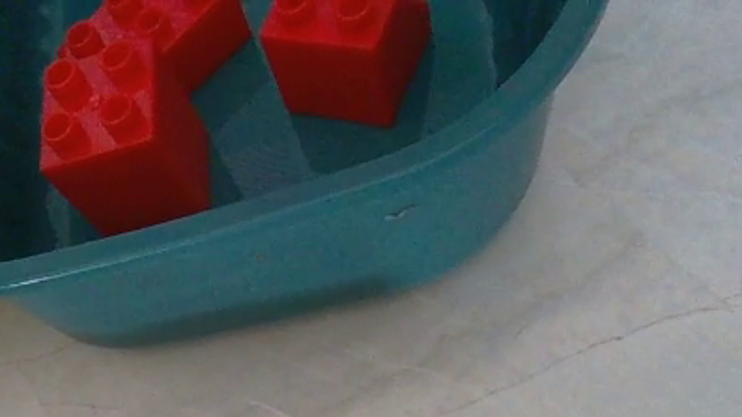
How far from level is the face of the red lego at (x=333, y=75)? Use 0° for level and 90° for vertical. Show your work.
Normal (right, down, forward): [-0.32, 0.82, -0.48]
Up: [-0.17, -0.53, -0.83]
Result: 89 degrees
